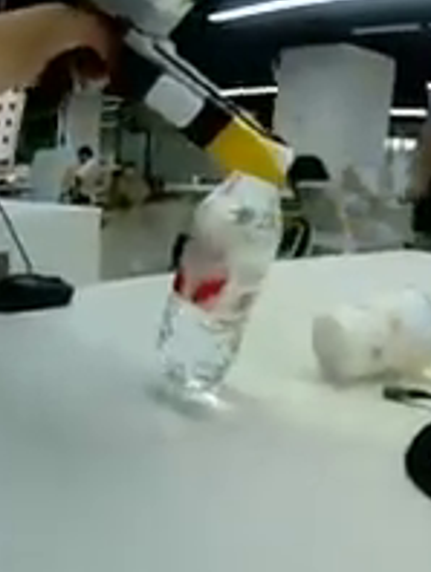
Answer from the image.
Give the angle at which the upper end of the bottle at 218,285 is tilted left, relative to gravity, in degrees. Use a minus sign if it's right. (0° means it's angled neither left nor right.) -17
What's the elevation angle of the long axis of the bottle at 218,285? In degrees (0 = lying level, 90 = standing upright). 71 degrees
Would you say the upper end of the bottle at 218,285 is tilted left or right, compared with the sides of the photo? right
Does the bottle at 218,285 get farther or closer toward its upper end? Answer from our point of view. closer
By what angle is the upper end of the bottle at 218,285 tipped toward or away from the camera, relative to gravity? toward by 7 degrees
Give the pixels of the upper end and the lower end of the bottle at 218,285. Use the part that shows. 260,177 and 181,395
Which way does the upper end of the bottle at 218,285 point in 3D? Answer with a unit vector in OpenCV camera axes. [0.32, -0.90, -0.30]
